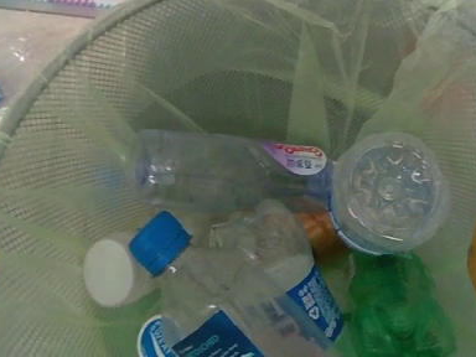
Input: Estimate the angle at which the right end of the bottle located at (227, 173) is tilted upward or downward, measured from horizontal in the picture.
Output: 2 degrees down
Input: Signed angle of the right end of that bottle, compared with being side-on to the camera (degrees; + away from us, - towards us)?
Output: 30
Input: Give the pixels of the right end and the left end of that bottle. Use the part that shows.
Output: (330, 176) and (126, 170)
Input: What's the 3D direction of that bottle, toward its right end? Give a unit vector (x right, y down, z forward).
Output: x=0.87, y=0.02, z=0.49
